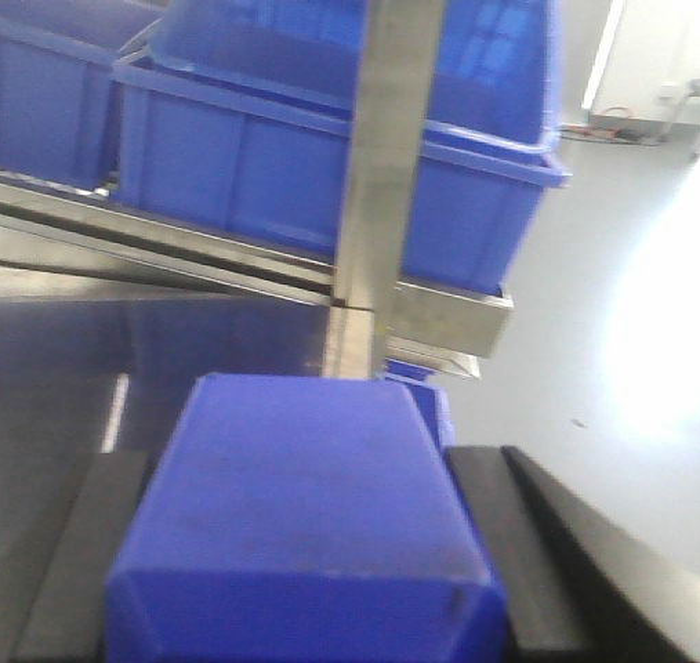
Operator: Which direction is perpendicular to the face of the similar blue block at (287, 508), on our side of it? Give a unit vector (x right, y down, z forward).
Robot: (0.02, -0.94, -0.33)
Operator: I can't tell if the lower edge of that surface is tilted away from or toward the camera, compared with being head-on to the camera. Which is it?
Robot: toward the camera
